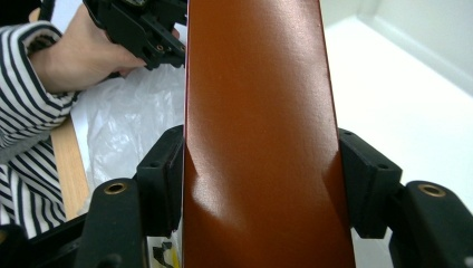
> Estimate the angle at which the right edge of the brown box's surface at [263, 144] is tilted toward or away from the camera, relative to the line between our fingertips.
0°
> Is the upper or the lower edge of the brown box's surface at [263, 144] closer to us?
Lower
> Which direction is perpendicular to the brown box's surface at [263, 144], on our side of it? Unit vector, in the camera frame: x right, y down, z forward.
x=0.02, y=-0.24, z=-0.97
